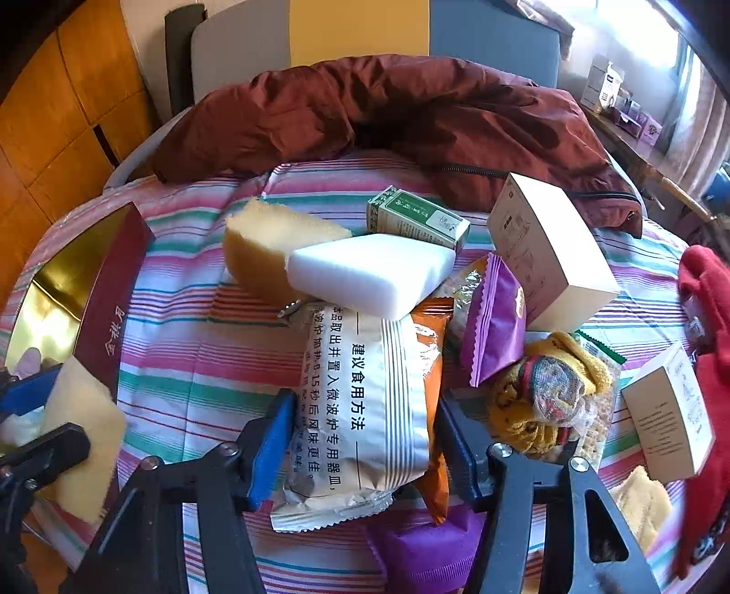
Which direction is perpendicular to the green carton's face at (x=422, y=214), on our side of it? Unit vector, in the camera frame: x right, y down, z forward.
(-0.01, -0.52, -0.86)
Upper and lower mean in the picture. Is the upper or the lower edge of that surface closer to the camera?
The lower edge
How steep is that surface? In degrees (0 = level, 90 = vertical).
2°
